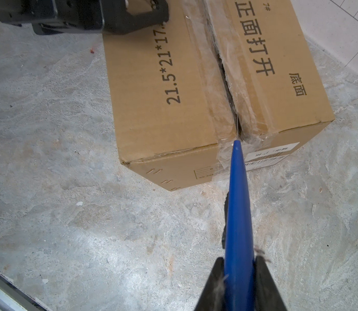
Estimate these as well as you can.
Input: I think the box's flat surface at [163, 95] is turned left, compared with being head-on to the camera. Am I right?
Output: yes
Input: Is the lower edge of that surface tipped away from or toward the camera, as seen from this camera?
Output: toward
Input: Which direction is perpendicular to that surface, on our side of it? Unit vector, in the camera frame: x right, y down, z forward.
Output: [-0.18, -0.28, -0.94]
